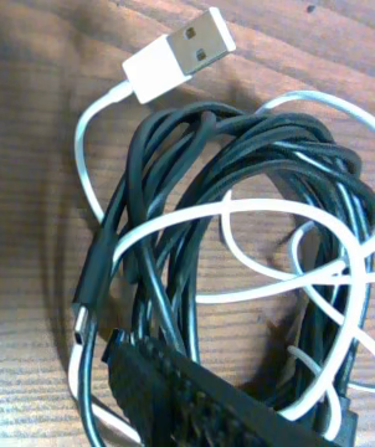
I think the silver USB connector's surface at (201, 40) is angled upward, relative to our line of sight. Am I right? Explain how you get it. Normal (right, down, forward): x=-0.29, y=0.51, z=-0.81
Result: no
